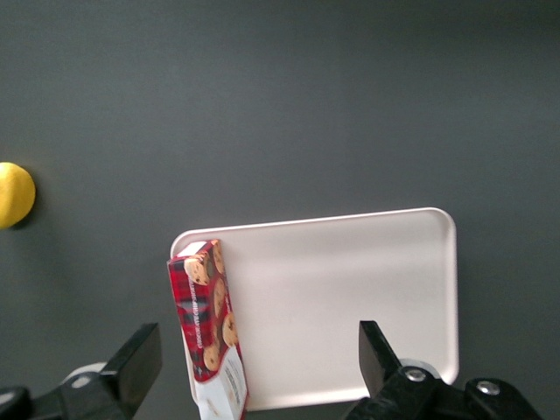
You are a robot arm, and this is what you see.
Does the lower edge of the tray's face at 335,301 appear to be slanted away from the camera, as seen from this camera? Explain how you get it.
Normal (right, down, forward): x=-0.02, y=0.11, z=-0.99
Result: Yes.
